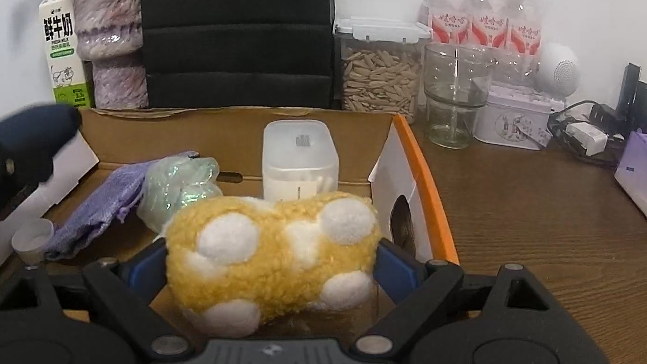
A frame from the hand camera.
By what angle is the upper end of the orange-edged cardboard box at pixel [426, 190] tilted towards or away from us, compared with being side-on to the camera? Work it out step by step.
Ends: upper [397, 114]; lower [449, 267]
Axis, lower to upper (right, down, forward): [0.05, -0.54, 0.84]
Result: away from us by 58°
